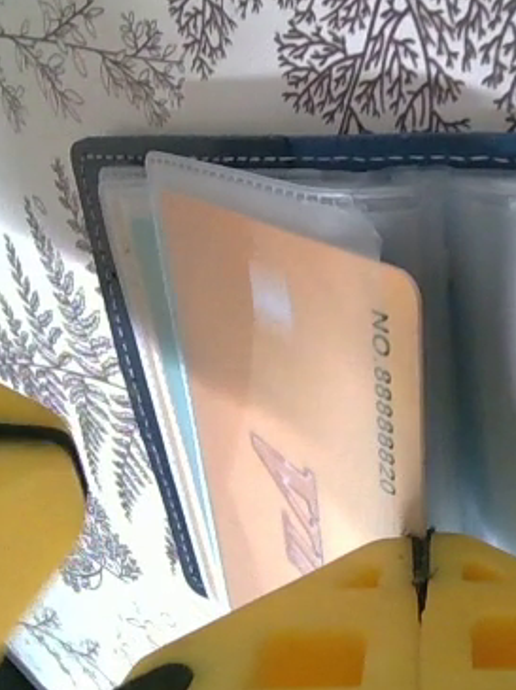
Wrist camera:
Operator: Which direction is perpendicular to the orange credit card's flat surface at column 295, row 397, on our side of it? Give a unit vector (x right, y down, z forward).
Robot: x=-0.81, y=0.34, z=-0.48
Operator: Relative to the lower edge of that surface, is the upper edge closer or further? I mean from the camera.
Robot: Closer.
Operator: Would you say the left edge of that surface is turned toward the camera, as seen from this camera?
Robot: No.
